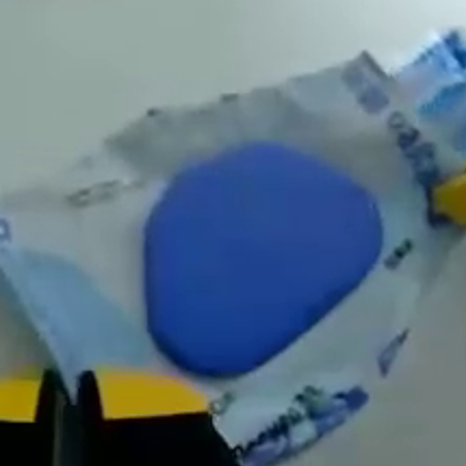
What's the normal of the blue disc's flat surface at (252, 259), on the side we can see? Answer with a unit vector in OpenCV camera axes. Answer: x=0.37, y=-0.40, z=-0.84
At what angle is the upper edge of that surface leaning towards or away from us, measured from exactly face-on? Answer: 23° away from us
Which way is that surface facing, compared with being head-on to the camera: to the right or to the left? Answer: To the right
